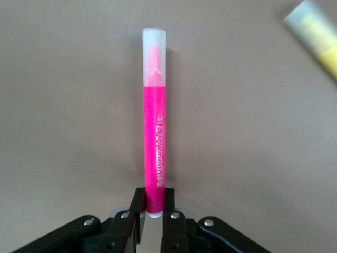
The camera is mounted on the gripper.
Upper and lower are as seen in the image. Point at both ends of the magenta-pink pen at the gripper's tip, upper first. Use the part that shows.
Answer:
(154,28) and (154,217)
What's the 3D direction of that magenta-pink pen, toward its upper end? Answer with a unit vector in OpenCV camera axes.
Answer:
(0.01, -0.98, -0.18)
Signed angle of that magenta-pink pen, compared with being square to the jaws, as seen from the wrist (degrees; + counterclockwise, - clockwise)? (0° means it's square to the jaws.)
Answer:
-1
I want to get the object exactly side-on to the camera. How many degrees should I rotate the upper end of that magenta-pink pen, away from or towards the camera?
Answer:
turn it 12° away from the camera
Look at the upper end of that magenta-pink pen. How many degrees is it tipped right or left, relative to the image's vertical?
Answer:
0°
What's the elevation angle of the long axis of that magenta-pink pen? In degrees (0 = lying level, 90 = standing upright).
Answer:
1°
